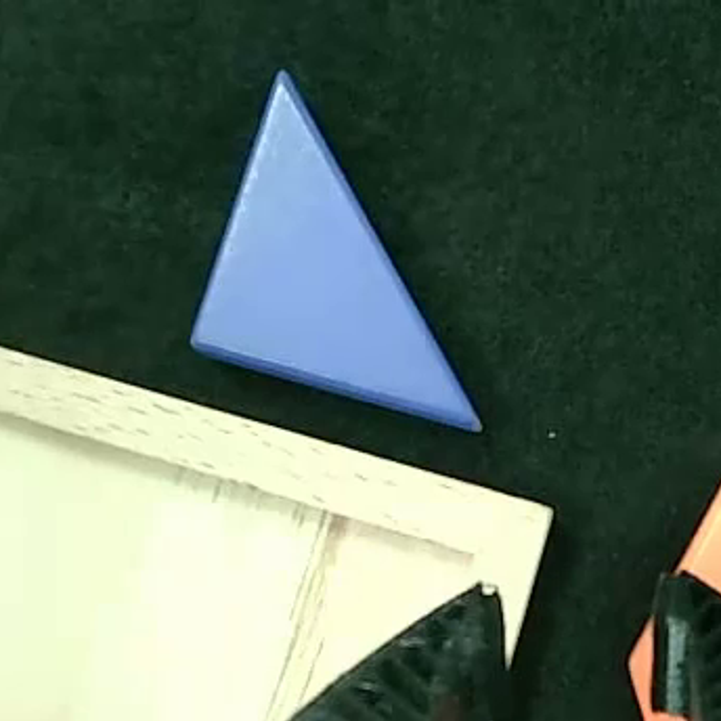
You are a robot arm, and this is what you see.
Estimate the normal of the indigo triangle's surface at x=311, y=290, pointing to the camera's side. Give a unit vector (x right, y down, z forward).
[-0.20, -0.21, -0.96]
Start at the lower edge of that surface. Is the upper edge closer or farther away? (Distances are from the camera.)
farther away
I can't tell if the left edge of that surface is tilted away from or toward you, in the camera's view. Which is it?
away
